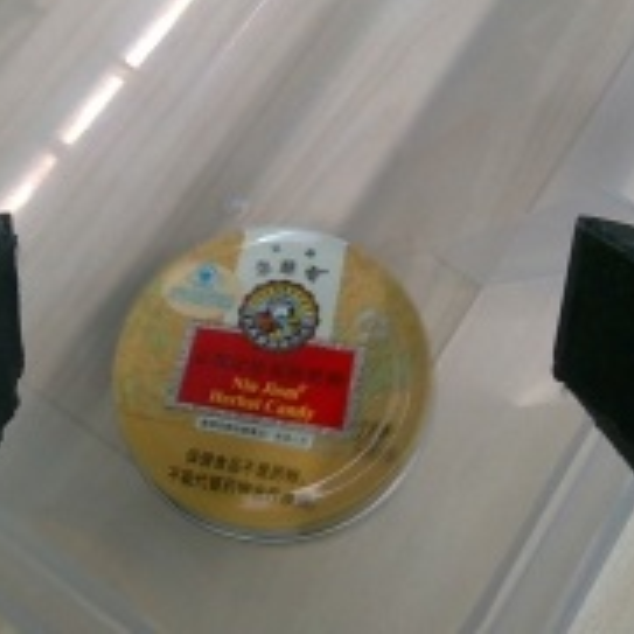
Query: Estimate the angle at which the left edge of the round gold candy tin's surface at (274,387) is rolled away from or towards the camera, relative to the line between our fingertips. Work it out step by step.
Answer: Normal (right, down, forward): [0.08, -0.13, -0.99]
Line between the fingertips: [0.99, -0.01, 0.12]
Result: 2° away.
